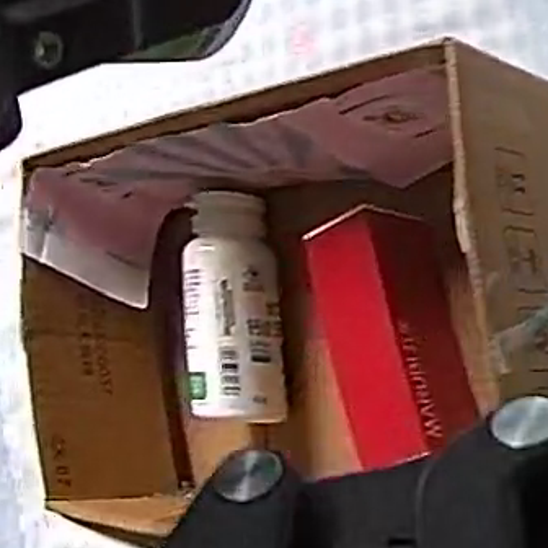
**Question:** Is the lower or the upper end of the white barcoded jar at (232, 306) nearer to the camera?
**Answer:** the lower end

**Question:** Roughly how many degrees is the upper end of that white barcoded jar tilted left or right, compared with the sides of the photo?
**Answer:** 0°

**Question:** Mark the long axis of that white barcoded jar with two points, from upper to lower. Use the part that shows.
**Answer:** (236, 192) and (235, 421)

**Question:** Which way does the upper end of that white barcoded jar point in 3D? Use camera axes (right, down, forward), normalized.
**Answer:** [0.06, -0.98, 0.18]

